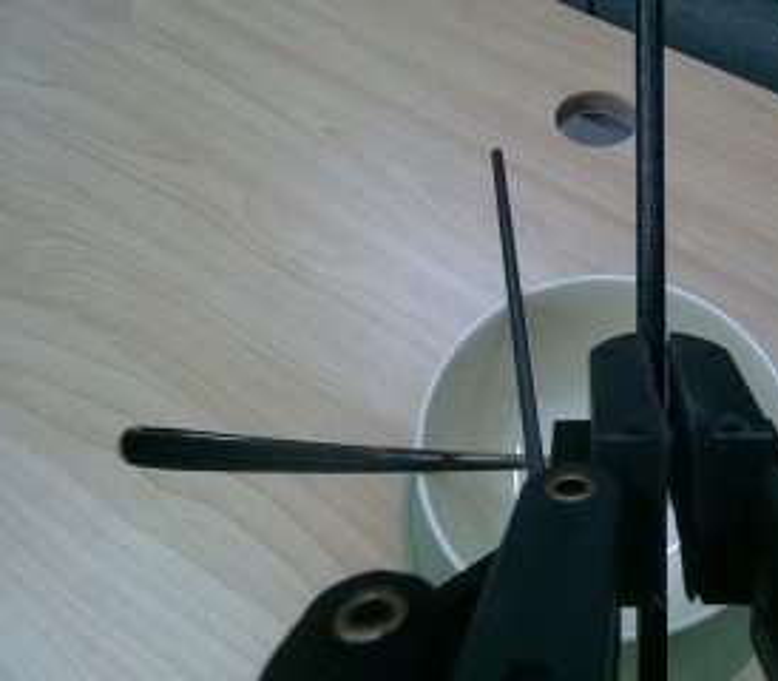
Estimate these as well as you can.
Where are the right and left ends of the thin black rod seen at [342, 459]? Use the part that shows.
[523, 463] and [118, 453]
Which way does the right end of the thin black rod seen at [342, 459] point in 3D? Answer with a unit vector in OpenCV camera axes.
x=0.88, y=0.16, z=0.45
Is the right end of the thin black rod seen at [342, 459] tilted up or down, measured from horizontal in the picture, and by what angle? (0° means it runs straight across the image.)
1 degree down.
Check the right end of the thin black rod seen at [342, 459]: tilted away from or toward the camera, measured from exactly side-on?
Away from the camera.
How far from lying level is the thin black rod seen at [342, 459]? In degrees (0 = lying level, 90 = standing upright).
41 degrees.
